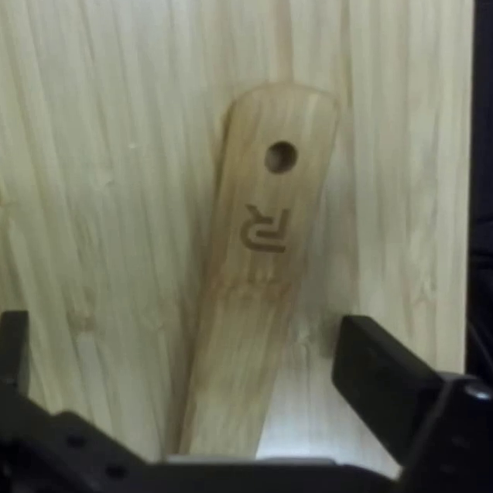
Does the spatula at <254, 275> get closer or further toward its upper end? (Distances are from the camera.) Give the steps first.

Ends: upper <288, 83>; lower <220, 464>
Axis, lower to upper (right, down, forward): x=0.15, y=-0.96, z=-0.25
Result: closer

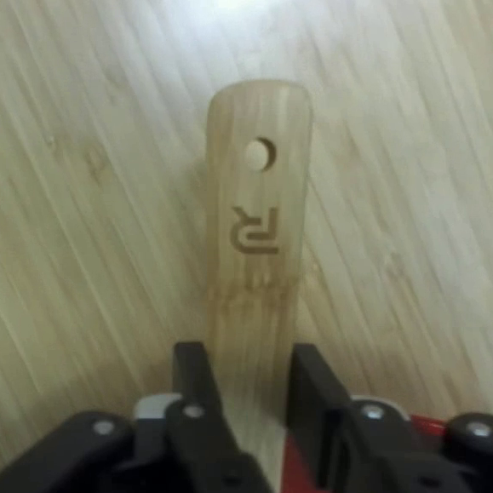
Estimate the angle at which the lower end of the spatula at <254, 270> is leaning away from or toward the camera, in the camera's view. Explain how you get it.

Ends: lower <250, 454>; upper <258, 79>
Axis, upper to lower (right, down, forward): x=-0.01, y=0.98, z=0.19
Result: 15 degrees away from the camera

